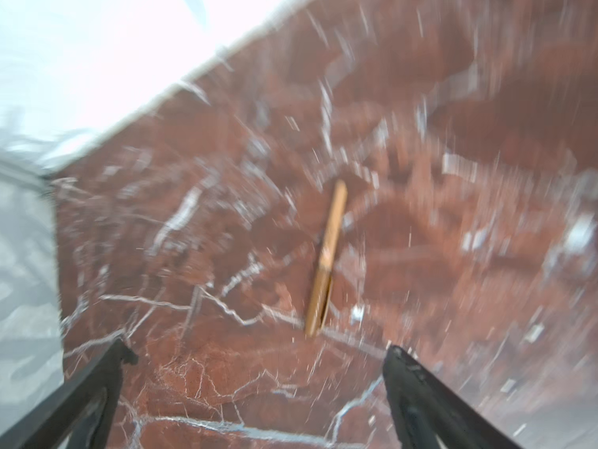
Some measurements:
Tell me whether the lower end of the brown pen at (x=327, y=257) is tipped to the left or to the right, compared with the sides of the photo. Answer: Left
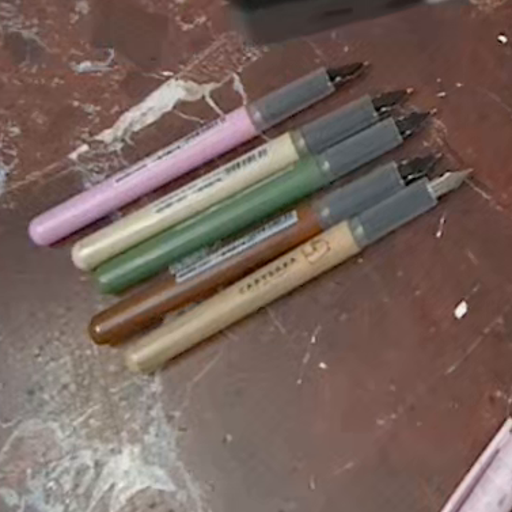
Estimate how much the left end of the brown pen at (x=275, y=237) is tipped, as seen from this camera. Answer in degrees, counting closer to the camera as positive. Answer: -11
